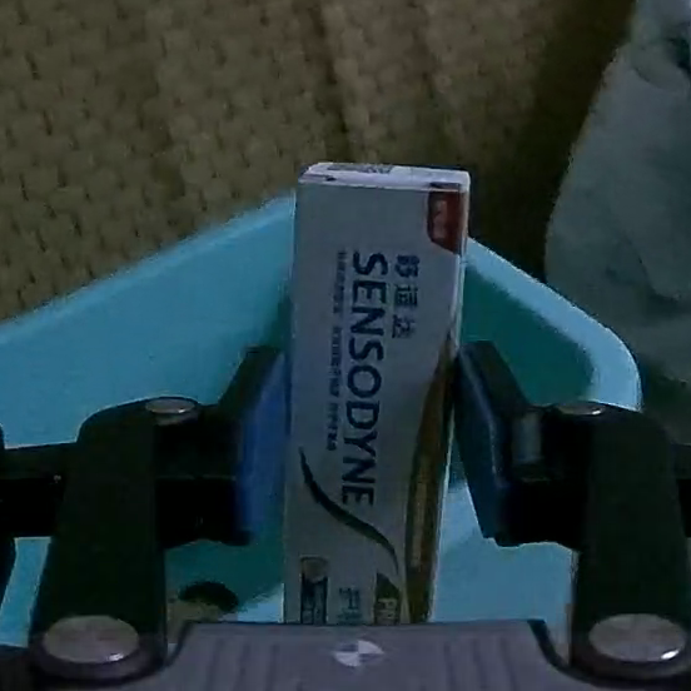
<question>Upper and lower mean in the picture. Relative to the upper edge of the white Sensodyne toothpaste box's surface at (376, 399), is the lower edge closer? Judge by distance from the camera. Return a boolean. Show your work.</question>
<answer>Normal (right, down, forward): (-0.07, 0.25, -0.96)
Result: false</answer>
